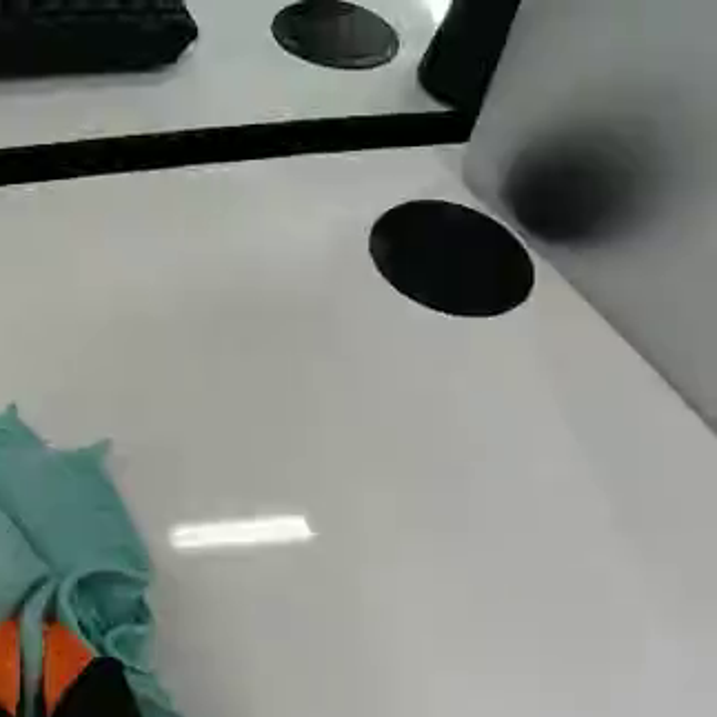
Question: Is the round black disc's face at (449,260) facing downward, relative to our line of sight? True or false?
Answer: false

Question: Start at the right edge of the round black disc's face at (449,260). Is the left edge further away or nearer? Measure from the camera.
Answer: nearer

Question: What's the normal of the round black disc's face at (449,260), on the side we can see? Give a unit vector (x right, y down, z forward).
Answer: [0.41, -0.61, -0.67]

